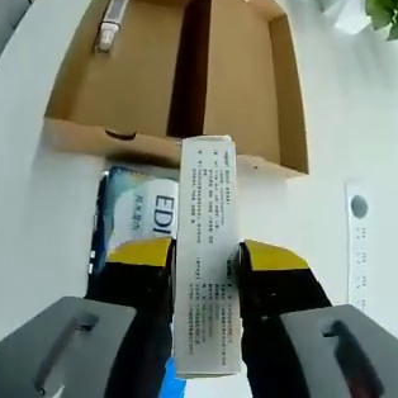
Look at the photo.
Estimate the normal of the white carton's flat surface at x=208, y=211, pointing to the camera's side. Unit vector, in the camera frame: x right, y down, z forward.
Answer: (0.05, -0.33, -0.94)
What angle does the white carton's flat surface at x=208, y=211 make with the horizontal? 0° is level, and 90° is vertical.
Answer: 16°
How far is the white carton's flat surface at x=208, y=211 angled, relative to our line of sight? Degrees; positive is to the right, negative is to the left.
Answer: 5
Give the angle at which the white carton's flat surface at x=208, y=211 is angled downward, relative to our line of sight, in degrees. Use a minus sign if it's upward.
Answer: -17
